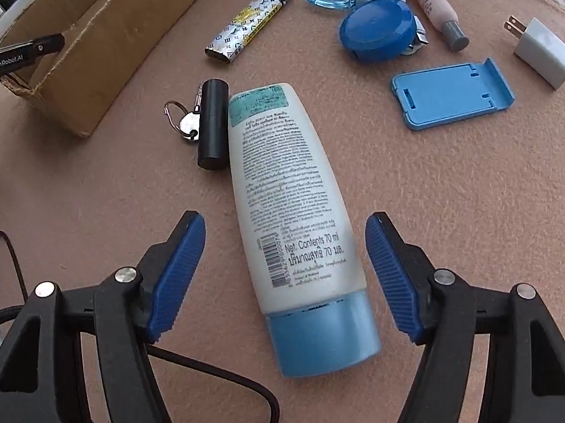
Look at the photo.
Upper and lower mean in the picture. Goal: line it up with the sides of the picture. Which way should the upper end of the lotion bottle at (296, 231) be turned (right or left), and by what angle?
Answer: turn it 14 degrees right
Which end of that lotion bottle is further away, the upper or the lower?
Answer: the upper end
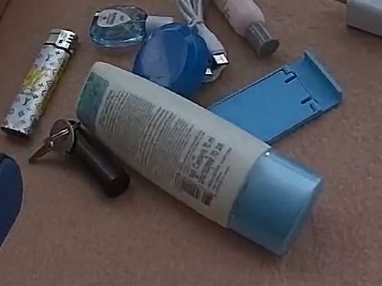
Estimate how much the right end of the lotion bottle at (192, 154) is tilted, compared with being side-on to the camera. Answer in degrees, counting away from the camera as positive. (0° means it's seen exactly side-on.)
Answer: -26
